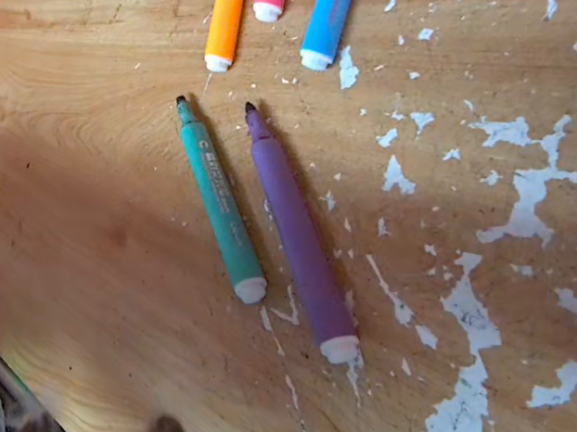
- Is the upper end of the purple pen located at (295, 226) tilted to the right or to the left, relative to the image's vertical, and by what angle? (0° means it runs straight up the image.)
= 20° left
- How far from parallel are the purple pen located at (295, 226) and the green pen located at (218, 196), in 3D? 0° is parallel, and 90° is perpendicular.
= 4°
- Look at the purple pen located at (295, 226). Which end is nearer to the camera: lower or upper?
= lower
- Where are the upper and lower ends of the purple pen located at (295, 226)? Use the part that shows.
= (250, 102) and (345, 364)
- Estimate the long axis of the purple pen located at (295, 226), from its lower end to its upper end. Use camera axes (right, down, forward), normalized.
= x=-0.30, y=-0.85, z=0.43
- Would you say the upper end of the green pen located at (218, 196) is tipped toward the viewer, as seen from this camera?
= no
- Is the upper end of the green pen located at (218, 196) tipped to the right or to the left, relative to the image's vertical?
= left
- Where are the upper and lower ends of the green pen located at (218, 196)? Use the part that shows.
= (181, 95) and (256, 303)
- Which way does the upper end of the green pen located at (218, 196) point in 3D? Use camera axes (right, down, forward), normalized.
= x=-0.36, y=-0.81, z=0.46
